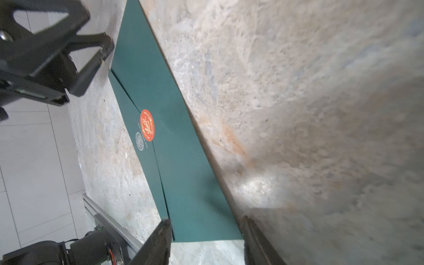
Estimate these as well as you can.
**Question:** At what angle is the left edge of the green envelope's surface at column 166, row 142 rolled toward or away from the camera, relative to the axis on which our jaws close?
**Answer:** 41° away.

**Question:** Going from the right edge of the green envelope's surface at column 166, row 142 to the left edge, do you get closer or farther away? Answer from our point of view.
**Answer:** Farther away.

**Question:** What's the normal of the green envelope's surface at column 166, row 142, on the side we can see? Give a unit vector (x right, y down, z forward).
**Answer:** [-0.63, 0.12, -0.76]

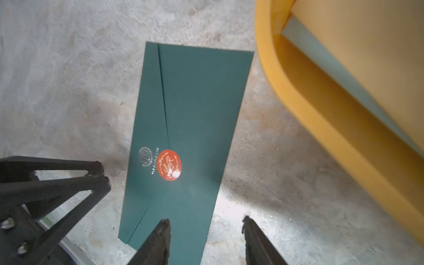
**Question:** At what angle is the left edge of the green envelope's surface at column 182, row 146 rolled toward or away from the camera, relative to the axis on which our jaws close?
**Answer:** 20° away.

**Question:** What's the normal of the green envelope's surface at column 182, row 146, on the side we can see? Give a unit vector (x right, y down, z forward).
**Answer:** [-0.31, 0.02, -0.95]

